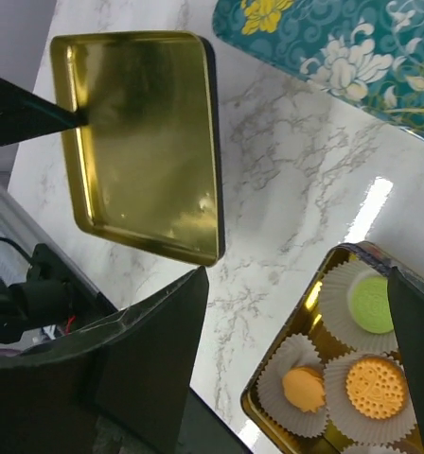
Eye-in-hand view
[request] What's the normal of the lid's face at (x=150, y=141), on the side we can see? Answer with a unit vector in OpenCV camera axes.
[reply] x=-0.62, y=0.31, z=-0.72
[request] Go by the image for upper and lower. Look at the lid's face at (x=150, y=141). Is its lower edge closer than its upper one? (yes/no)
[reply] no
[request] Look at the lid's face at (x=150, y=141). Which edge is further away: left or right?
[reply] left
